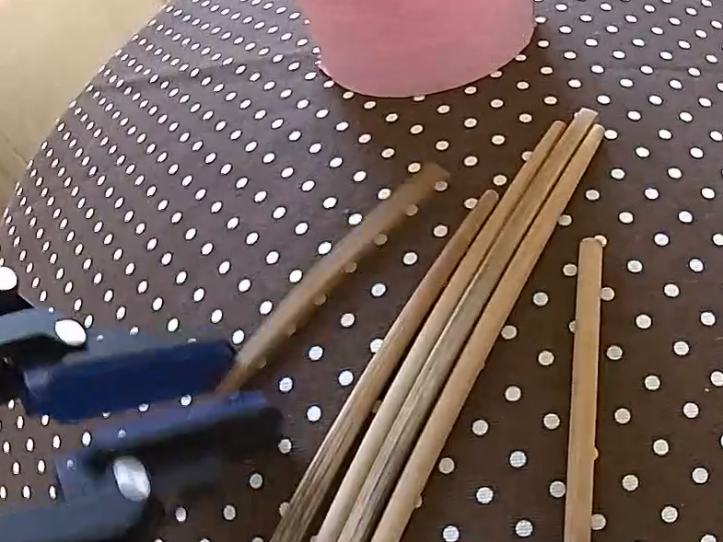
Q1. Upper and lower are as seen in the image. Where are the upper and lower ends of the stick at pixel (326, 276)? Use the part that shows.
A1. (440, 167) and (222, 395)

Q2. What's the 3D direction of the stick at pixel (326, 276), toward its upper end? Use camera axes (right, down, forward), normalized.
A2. (0.69, -0.70, 0.15)

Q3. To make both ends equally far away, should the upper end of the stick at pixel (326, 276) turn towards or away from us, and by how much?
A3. turn it 6 deg towards us

